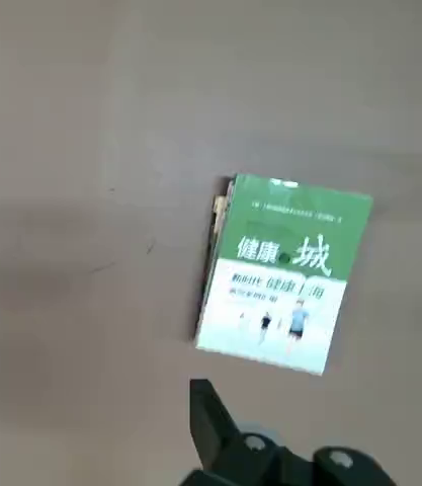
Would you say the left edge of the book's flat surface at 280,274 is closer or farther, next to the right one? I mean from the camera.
Closer.
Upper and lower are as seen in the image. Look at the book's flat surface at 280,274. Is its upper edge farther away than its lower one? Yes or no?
No.
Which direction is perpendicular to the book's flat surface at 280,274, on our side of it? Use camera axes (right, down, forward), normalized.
x=0.17, y=0.15, z=-0.97
